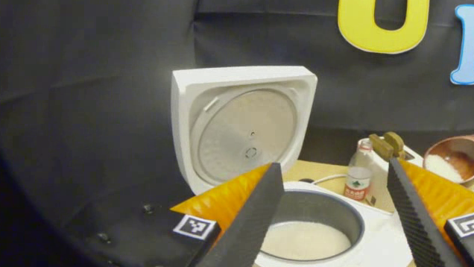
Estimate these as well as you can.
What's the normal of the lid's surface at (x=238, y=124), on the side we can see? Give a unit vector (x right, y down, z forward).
(0.57, 0.53, -0.63)
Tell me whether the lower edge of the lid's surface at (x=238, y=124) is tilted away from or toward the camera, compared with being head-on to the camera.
Away from the camera
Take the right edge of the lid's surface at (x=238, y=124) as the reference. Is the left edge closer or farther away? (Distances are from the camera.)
Closer
